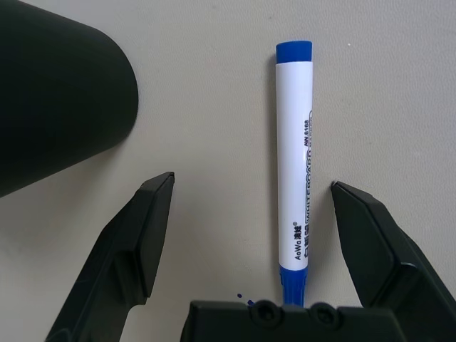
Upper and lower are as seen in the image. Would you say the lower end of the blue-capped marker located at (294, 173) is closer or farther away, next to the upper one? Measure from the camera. Farther away.
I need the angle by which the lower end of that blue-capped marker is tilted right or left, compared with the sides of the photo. 0 degrees.
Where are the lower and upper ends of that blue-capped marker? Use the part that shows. (293, 306) and (295, 41)
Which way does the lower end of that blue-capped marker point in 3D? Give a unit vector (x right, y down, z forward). (0.06, 0.96, 0.27)
